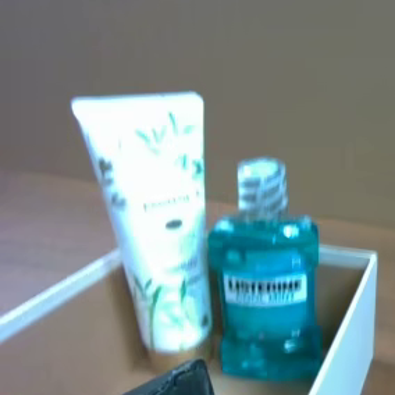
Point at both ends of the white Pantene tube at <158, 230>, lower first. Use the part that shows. <182, 361> and <135, 94>
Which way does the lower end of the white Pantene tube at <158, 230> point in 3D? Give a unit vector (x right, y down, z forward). x=0.11, y=0.95, z=0.28
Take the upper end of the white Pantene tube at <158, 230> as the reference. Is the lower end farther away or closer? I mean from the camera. Farther away.
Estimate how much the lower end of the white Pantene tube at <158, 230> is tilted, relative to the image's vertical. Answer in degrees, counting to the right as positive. 10
